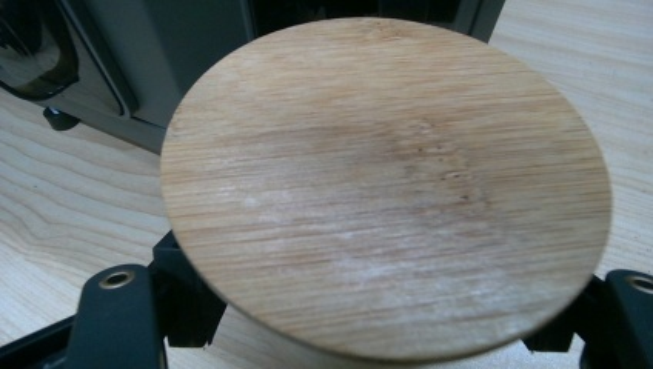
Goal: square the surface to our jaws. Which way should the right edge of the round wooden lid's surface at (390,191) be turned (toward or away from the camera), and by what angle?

0 deg

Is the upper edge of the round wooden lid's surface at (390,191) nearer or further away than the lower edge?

further away

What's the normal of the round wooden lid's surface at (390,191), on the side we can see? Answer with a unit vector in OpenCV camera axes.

(0.02, -0.53, -0.85)

